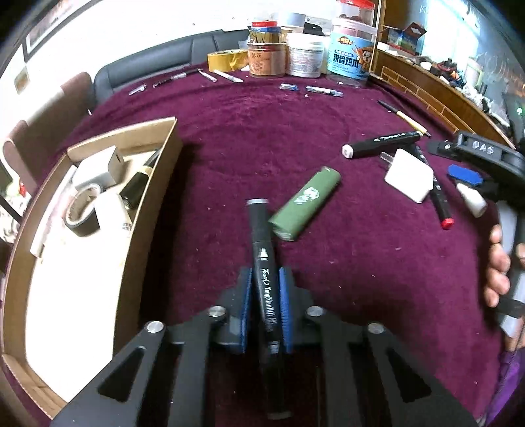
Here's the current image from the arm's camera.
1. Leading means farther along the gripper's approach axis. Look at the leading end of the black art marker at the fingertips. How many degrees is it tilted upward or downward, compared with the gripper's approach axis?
Up by 40 degrees.
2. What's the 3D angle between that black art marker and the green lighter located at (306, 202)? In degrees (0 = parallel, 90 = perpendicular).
45 degrees.
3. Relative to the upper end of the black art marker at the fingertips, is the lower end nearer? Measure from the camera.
Yep.
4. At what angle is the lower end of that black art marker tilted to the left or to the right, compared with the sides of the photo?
Right by 4 degrees.
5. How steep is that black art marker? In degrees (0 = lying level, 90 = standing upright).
2 degrees.
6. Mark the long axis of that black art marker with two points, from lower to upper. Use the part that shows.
(277, 419) and (260, 198)
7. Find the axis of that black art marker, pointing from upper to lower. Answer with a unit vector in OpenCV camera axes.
x=0.06, y=0.80, z=-0.60
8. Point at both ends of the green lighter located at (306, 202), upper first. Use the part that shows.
(336, 170) and (275, 234)
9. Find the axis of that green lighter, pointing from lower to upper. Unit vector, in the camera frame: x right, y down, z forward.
x=0.67, y=-0.62, z=0.42
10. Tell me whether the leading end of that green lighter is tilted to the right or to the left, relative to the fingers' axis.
Right.
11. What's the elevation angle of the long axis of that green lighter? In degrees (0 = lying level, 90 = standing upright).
1 degree.
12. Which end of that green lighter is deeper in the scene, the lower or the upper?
Upper.
